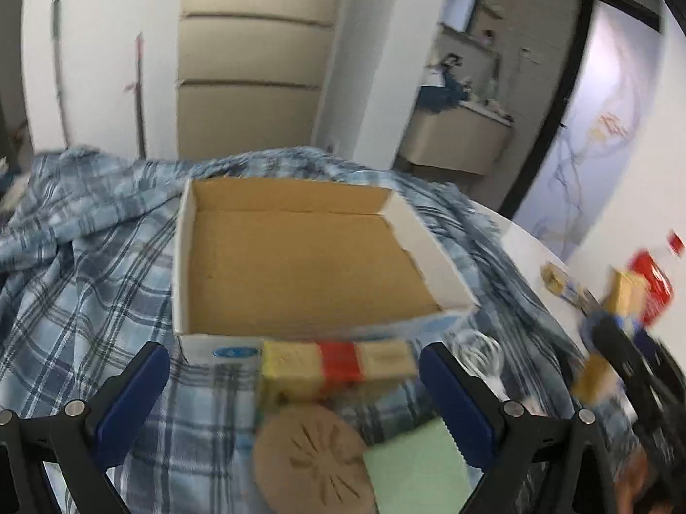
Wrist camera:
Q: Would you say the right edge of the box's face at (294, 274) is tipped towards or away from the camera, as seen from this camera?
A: Away.
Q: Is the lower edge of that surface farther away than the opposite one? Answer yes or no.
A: No.
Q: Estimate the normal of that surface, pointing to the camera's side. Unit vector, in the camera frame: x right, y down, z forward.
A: x=0.29, y=-0.71, z=-0.65
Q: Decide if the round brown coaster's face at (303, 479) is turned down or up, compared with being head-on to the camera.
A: Up.
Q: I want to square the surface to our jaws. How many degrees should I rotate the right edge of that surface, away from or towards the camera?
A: Turn it towards the camera by 36 degrees.
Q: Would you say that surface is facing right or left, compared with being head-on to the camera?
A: Right.
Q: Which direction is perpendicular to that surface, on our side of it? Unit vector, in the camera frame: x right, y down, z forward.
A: x=0.66, y=-0.67, z=-0.34
